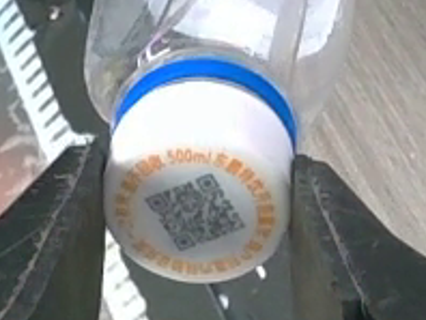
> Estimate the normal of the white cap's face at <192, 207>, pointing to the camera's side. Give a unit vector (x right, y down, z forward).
(-0.08, 0.56, -0.82)
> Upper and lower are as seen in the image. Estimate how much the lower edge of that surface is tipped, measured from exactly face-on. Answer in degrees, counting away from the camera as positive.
37
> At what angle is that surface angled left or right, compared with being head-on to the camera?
Left by 7 degrees
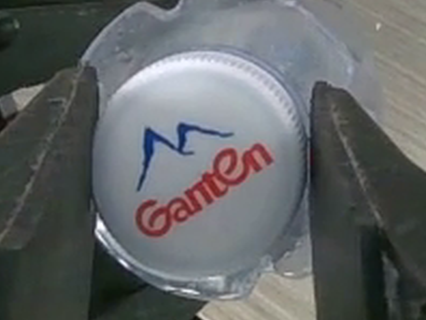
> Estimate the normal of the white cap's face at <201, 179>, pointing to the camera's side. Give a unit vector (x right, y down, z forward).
(-0.06, 0.19, -0.98)
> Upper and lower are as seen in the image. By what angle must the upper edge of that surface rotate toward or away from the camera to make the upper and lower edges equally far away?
Turn it away from the camera by 12 degrees
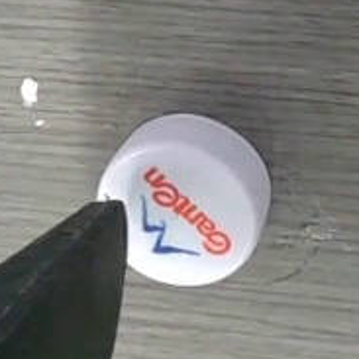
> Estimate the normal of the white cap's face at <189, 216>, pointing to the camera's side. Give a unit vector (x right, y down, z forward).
(-0.26, 0.44, -0.86)
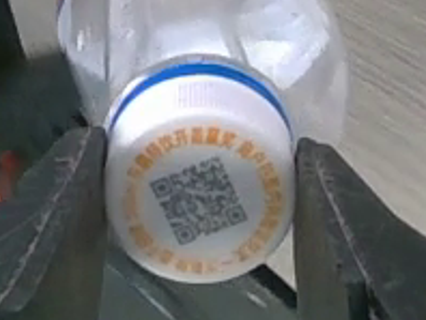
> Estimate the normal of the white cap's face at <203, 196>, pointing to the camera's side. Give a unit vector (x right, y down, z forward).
(0.09, 0.39, -0.92)
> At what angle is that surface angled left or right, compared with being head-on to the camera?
Right by 5 degrees
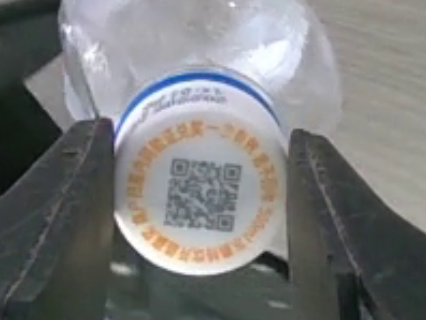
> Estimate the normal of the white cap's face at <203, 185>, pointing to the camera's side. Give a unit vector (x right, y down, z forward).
(0.04, 0.27, -0.96)
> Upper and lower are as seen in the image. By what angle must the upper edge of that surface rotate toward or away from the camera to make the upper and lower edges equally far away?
Turn it away from the camera by 17 degrees
